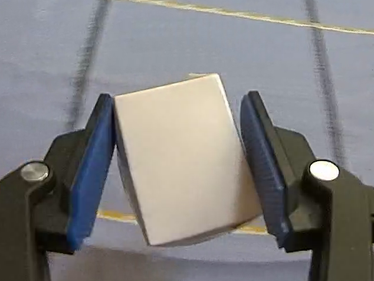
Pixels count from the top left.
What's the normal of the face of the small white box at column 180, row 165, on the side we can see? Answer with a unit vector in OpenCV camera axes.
(0.09, -0.31, -0.95)

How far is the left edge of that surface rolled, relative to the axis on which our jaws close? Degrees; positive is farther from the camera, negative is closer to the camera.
-3

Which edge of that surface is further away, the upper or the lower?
the upper edge

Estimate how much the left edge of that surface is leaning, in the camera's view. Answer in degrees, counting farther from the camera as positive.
-4

